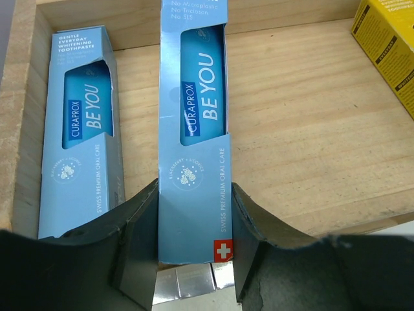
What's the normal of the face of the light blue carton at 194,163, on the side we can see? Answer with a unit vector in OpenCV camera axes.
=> [0.15, -0.16, -0.98]
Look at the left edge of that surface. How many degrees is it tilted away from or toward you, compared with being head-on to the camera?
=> Toward by 6 deg
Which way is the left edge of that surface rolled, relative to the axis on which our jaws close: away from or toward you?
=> Toward
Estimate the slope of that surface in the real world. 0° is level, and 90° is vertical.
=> 19 deg
